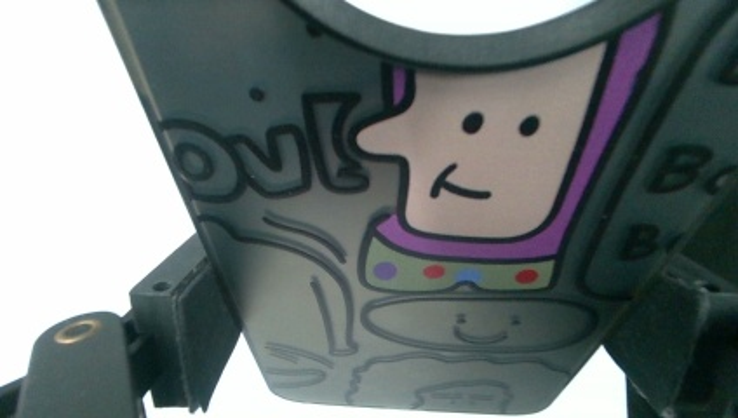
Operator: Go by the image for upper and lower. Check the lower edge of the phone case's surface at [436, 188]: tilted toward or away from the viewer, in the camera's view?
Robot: Away from the viewer
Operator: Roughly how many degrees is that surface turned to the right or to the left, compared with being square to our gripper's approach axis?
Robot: To the left by 4°
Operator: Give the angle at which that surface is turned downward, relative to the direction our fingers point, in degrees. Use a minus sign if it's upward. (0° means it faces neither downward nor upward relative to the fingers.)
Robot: 24
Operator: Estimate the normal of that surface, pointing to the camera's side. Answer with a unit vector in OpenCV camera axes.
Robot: [-0.07, 0.68, -0.73]
